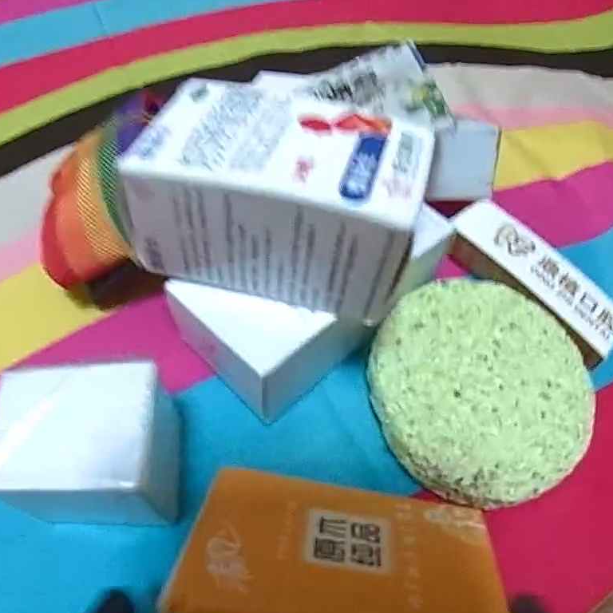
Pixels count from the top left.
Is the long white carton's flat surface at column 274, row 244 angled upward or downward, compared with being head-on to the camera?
Down
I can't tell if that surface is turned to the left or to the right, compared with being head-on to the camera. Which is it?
Left
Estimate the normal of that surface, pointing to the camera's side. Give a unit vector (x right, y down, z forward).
[-0.25, 0.78, -0.57]
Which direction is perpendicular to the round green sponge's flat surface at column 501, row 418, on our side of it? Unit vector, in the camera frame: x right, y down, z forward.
[0.07, -0.57, -0.82]
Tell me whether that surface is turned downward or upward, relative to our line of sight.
Up
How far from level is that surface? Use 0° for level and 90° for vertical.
1 deg
